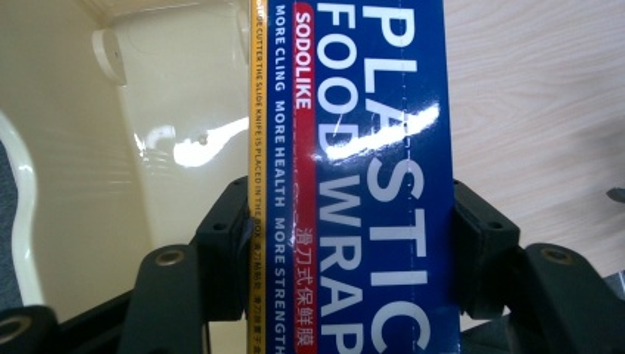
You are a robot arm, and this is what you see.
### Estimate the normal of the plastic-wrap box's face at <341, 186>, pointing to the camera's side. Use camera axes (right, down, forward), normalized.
(0.03, -0.10, -0.99)

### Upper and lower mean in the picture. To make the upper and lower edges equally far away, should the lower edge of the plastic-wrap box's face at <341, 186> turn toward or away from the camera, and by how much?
turn it 4° away from the camera

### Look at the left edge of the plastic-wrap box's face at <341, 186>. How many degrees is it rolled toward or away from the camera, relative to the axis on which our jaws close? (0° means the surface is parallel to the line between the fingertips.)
2° toward the camera

